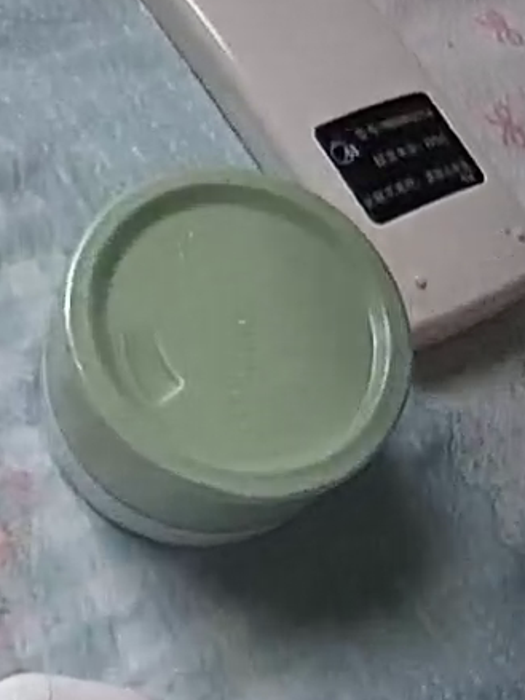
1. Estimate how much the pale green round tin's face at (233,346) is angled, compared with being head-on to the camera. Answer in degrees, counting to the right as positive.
15
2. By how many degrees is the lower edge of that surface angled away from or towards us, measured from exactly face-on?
towards by 24°
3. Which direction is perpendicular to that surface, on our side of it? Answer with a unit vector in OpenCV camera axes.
(0.27, -0.39, -0.88)
